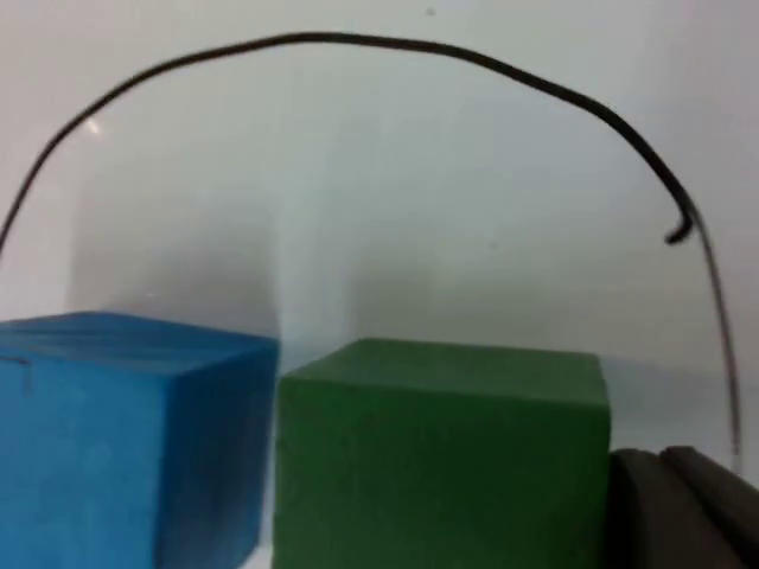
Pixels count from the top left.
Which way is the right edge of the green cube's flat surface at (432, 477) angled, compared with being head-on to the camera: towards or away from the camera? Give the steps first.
Normal (right, down, forward): [-0.23, -0.04, -0.97]
Result: Towards.

